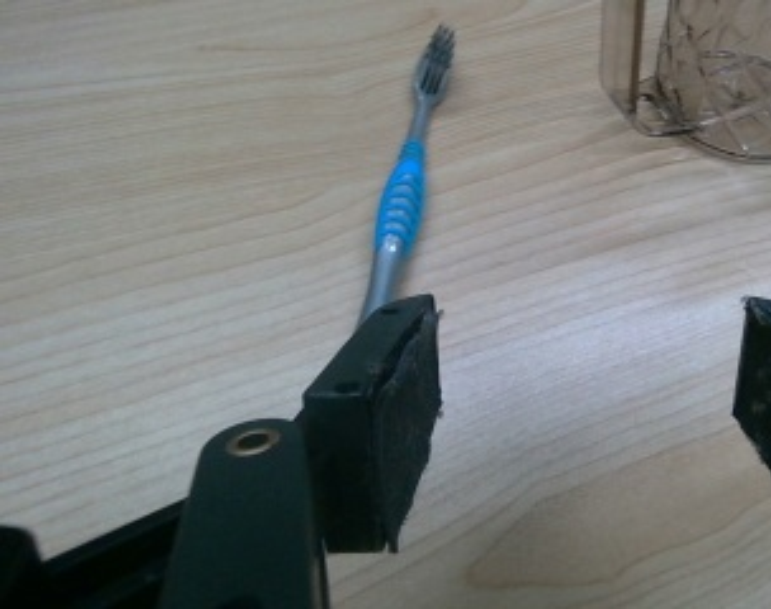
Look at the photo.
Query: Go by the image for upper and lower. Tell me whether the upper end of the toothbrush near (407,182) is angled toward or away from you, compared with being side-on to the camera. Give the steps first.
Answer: Ends: upper (443,26); lower (374,326)
Axis, lower to upper (right, down, forward): (0.18, -0.82, 0.54)
Result: away from me
